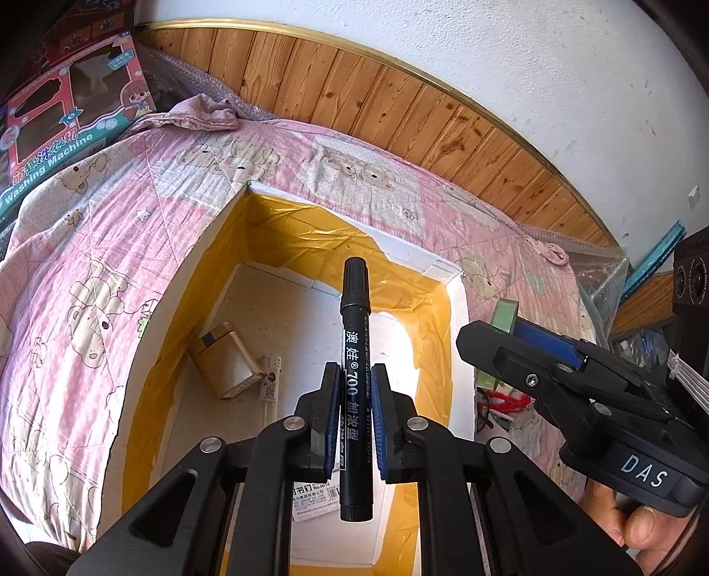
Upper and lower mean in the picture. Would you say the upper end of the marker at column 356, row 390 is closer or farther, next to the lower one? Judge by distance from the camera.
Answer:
farther
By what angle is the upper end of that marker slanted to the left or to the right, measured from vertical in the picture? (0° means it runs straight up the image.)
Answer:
left by 1 degree
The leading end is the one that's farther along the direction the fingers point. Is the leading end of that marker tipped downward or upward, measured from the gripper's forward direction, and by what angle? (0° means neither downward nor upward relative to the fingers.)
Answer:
up by 42 degrees
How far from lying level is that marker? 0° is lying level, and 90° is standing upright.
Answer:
1 degree
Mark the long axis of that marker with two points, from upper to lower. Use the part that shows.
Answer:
column 355, row 256 and column 357, row 522
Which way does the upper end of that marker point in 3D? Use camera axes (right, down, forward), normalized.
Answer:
x=-0.01, y=-0.82, z=0.57
